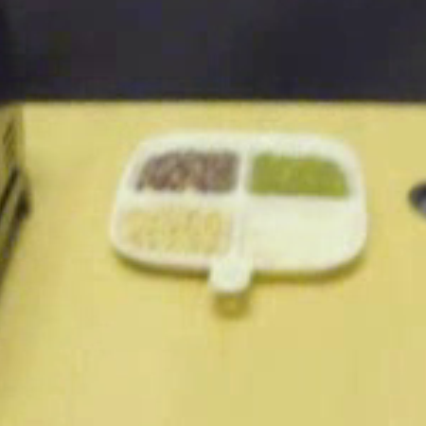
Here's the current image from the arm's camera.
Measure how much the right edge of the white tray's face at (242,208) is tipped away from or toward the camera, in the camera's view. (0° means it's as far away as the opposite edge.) 5° toward
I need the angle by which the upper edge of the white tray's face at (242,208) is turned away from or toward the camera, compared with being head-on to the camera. 57° away
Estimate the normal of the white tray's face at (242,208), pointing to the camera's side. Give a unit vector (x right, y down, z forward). [-0.06, -0.83, -0.55]
